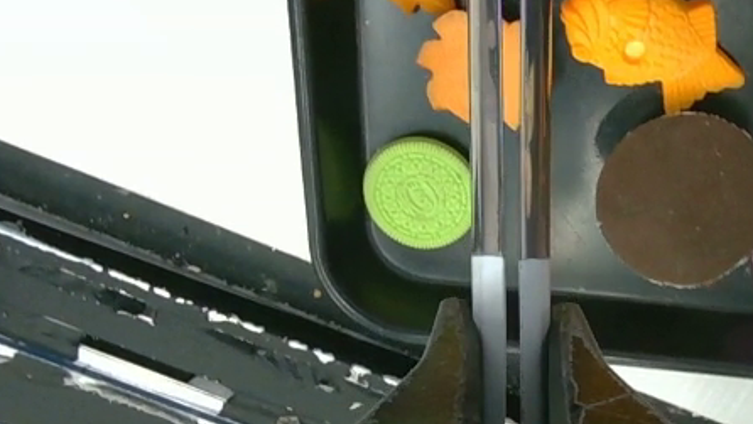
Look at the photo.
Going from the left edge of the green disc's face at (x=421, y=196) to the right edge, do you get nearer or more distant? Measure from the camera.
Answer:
nearer
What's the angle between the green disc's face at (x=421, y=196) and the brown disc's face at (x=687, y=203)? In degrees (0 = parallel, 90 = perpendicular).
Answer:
31°
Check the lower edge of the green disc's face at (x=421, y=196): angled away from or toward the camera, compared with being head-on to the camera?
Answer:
away
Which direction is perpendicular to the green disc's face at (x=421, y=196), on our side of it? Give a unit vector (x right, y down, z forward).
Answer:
[-0.28, 0.42, -0.86]
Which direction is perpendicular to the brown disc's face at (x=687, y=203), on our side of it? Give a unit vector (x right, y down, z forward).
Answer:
[-0.43, -0.09, -0.90]
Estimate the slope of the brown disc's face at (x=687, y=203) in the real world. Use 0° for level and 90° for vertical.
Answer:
32°
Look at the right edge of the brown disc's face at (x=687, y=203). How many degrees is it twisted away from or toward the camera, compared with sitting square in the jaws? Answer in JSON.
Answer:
{"direction": "toward", "degrees": 14}
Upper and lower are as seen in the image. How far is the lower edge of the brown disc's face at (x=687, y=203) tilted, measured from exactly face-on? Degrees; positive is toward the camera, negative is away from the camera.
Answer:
6
